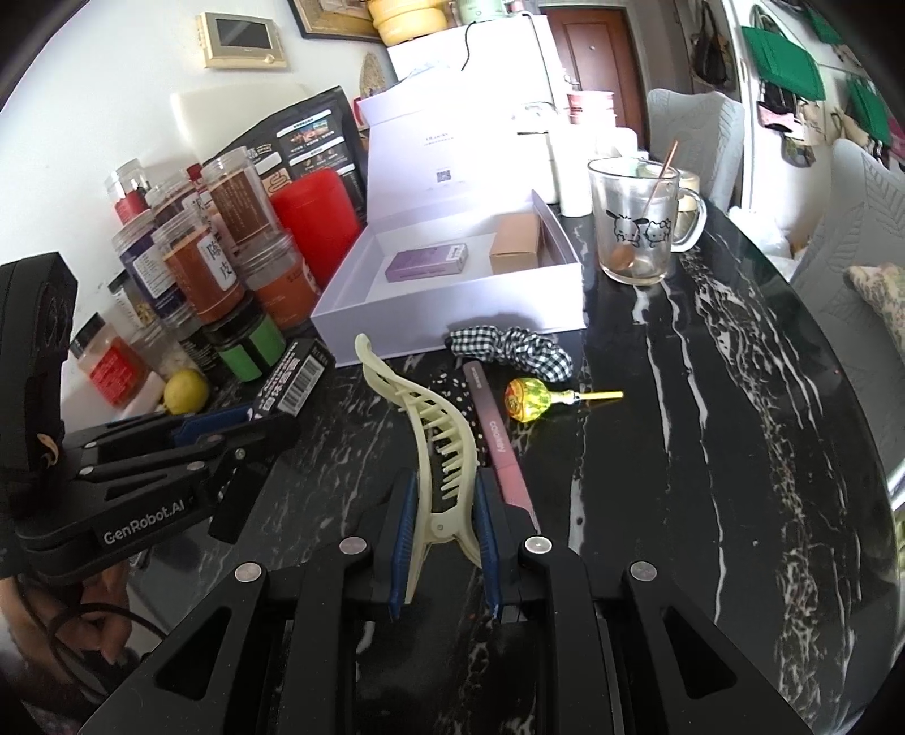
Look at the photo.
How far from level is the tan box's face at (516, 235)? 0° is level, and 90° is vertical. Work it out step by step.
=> Normal (right, down, forward): (-0.24, -0.70, -0.67)
Up: (-0.24, -0.70, -0.67)
Result: 0 degrees
